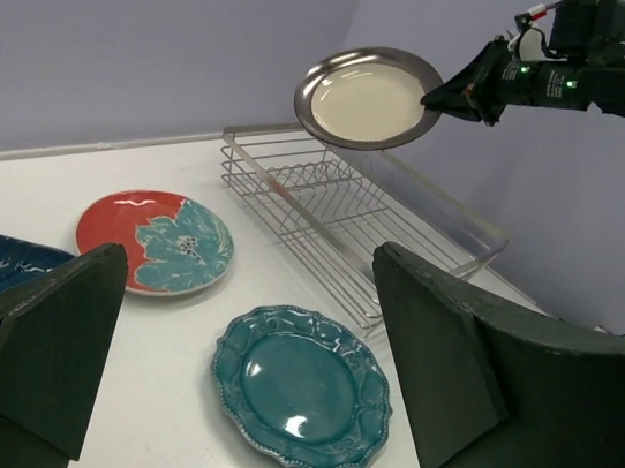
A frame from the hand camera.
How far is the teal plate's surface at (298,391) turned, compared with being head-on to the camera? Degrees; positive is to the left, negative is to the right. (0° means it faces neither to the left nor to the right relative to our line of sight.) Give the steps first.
Normal (right, down, forward): x=0.31, y=-0.75, z=-0.59
Result: -20
